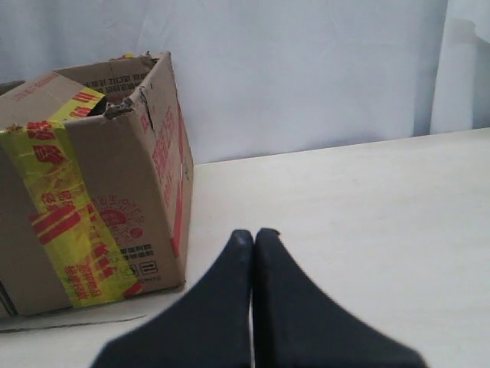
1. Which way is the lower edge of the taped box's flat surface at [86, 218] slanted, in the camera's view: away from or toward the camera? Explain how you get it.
Normal (right, down, forward): (0.14, 0.51, -0.85)
Result: away from the camera
